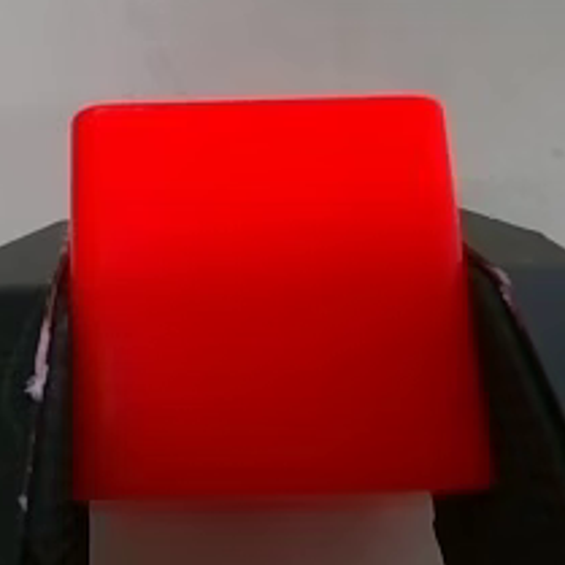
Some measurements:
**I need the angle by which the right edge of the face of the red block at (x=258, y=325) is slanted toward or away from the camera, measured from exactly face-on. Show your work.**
Normal (right, down, forward): x=0.05, y=-0.24, z=-0.97
Result: 1 degree away.

